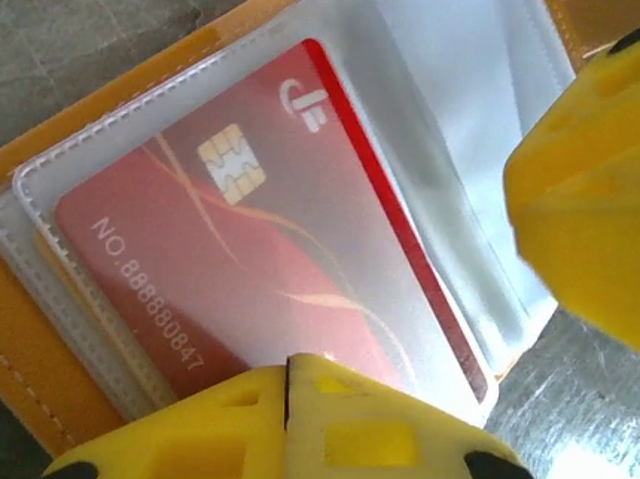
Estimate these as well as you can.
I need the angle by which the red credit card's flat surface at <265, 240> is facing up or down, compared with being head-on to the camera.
Down by 4 degrees.
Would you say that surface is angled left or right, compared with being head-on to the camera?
Right.
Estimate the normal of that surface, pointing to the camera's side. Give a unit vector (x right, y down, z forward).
(0.62, 0.05, -0.78)
